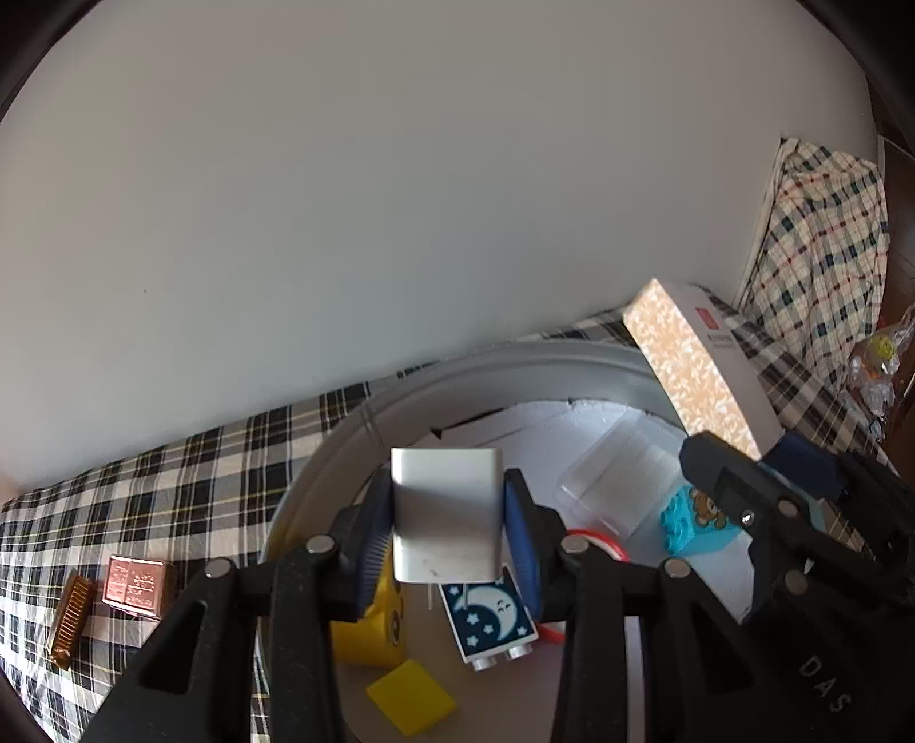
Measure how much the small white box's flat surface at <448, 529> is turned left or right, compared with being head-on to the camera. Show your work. Normal (right, down, forward): x=0.00, y=-0.05, z=-1.00
Result: 1 degree left
